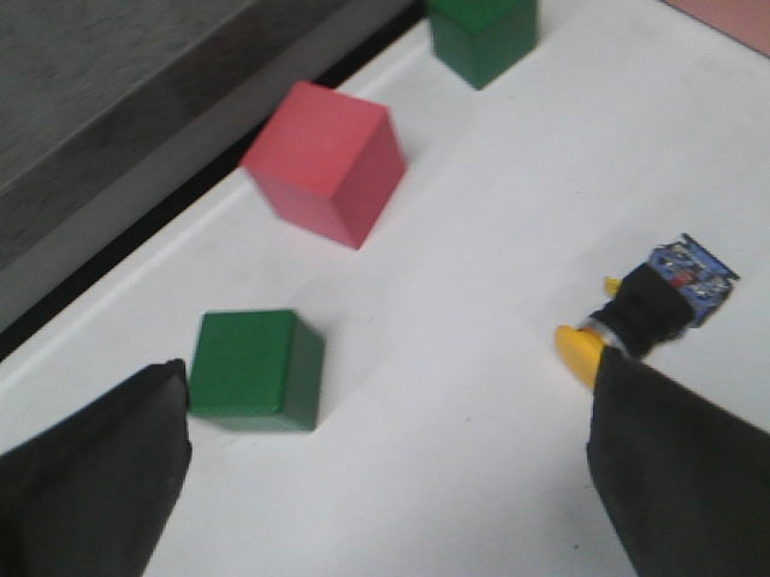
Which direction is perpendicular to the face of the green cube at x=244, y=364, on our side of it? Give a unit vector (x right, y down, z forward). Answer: [-0.22, -0.37, -0.90]
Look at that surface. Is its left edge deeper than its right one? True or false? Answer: True
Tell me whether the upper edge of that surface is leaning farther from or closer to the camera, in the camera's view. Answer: Farther
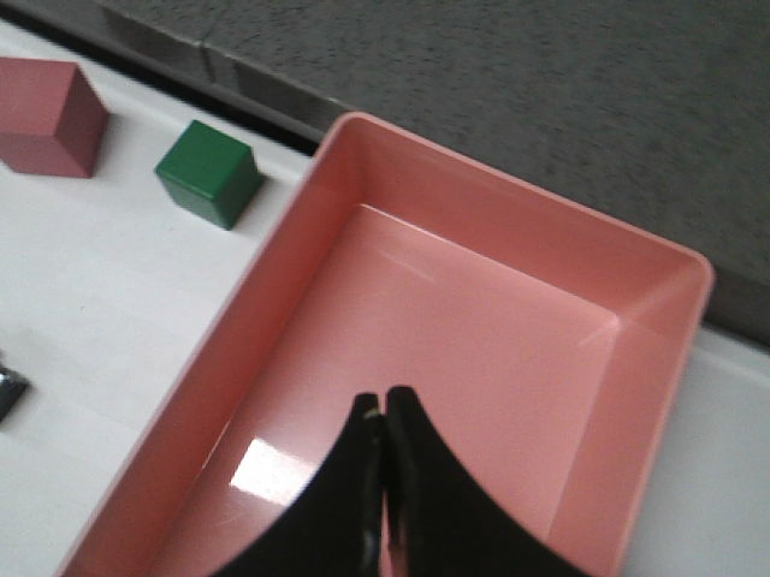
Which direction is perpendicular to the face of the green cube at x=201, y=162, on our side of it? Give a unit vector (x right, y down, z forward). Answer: [0.01, -0.30, -0.95]
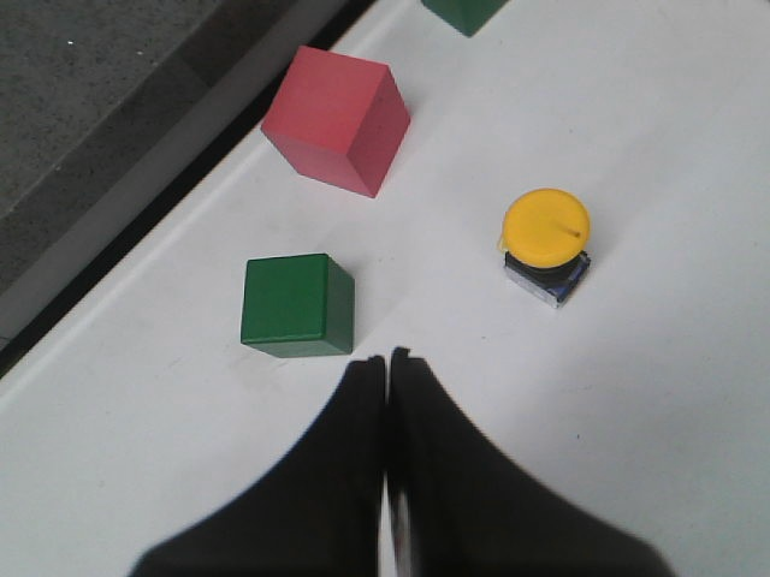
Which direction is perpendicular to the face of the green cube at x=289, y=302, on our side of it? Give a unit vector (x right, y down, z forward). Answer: [-0.26, -0.25, -0.93]
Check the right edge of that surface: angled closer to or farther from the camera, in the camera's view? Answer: Closer
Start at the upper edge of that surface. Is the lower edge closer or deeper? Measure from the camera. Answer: Closer
